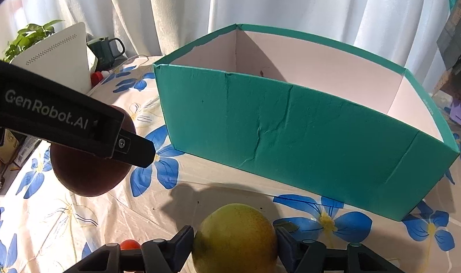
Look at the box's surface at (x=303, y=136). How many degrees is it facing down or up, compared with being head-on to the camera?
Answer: down by 37 deg
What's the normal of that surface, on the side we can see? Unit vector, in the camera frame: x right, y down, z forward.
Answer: x=-0.39, y=0.61, z=-0.69
